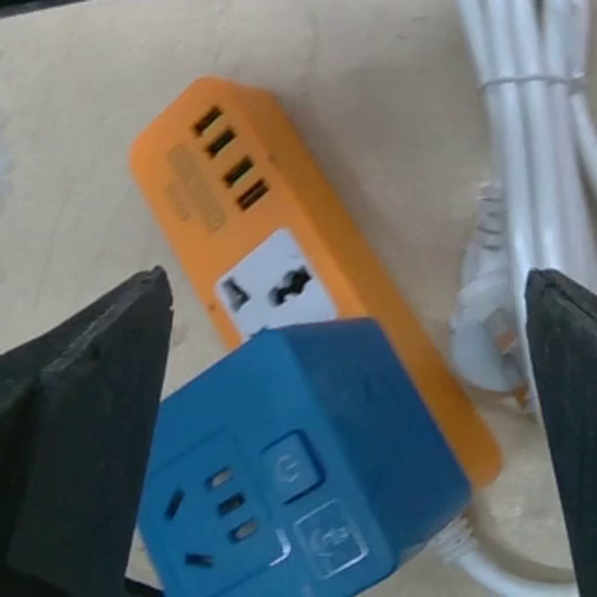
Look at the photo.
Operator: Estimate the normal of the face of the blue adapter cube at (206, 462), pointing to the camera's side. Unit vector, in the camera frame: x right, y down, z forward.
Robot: x=-0.44, y=0.03, z=-0.90
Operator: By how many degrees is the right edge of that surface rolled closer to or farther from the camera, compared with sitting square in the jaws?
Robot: 22° closer to the camera
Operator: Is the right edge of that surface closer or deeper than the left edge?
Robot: closer
